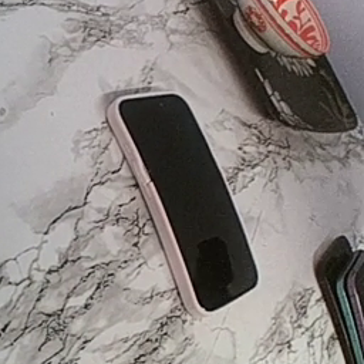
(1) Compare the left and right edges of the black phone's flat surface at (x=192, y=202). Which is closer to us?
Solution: Left.
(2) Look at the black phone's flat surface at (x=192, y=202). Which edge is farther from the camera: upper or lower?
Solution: Upper.
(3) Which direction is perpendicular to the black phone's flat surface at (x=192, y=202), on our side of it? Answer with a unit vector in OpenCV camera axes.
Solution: x=0.64, y=-0.37, z=-0.67
